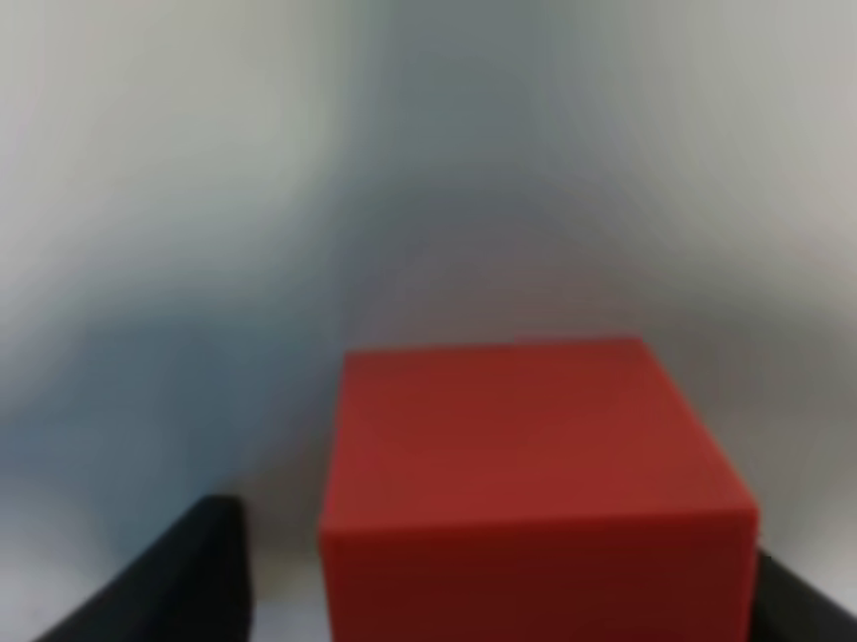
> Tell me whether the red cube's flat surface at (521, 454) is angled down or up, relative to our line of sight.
up
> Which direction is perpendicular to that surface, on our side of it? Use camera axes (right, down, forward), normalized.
[-0.02, -0.88, -0.47]
